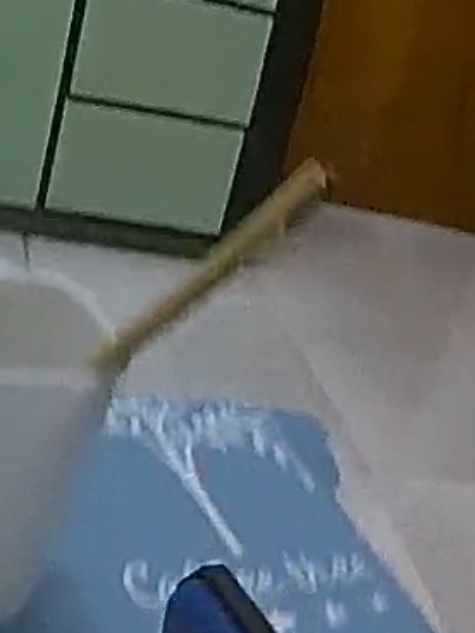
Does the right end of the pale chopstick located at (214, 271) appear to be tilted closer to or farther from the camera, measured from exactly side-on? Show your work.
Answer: Ends: right (327, 169); left (97, 371)
Axis, left to right (right, down, forward): (0.71, -0.56, -0.43)
Result: closer to the camera
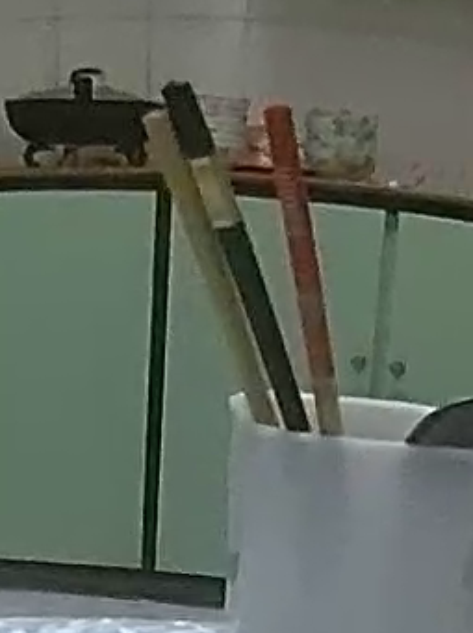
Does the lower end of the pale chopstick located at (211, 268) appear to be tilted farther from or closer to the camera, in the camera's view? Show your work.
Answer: Ends: lower (268, 427); upper (150, 113)
Axis, upper to lower (right, down, forward): (0.29, 0.88, 0.38)
Result: farther from the camera
